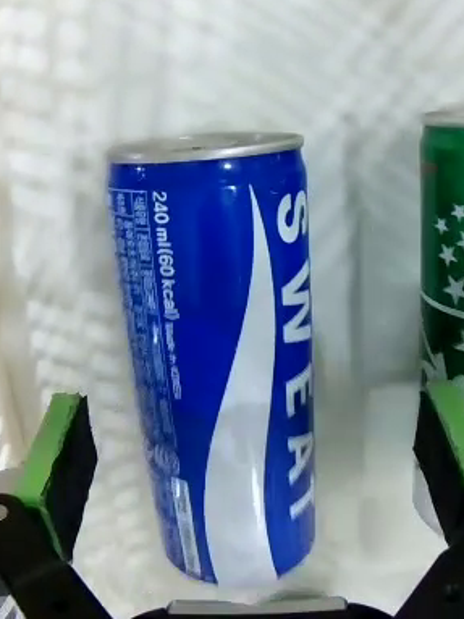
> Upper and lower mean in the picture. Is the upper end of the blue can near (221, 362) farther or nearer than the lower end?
nearer
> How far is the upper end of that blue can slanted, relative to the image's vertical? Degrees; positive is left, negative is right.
6
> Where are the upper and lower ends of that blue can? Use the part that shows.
(198, 134) and (249, 589)
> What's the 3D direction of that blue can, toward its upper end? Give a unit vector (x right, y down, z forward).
x=-0.09, y=-0.94, z=-0.34
